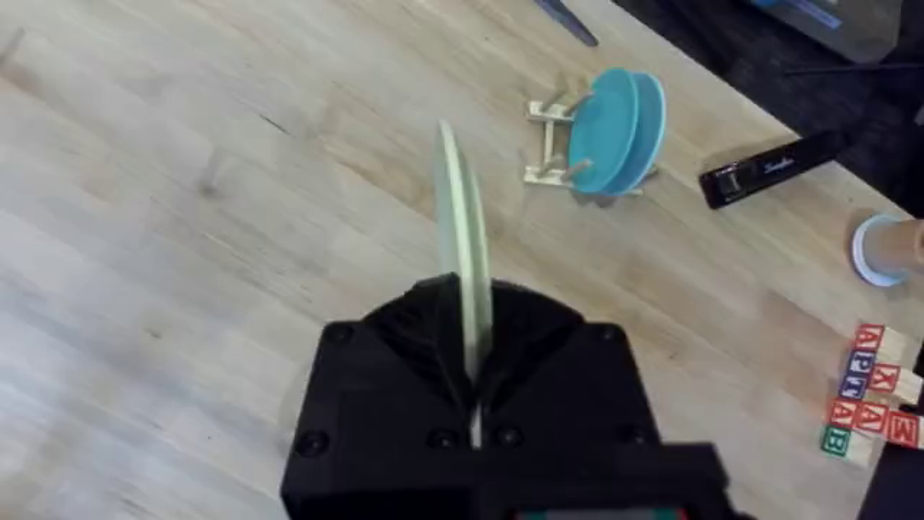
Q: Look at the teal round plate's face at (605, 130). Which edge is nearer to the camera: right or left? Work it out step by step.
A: Normal (right, down, forward): (-0.94, -0.13, -0.31)
Result: The right edge.
